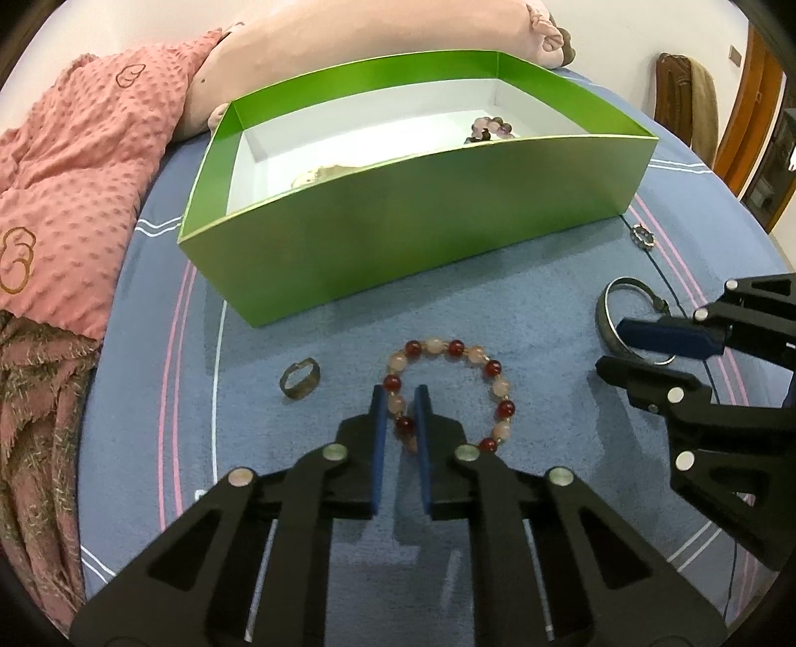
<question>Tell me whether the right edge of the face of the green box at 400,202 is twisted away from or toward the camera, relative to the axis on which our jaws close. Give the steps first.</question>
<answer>Normal (right, down, forward): x=0.32, y=0.82, z=-0.48
Line between the fingertips: x=1.00, y=0.01, z=0.01
Result: away from the camera</answer>
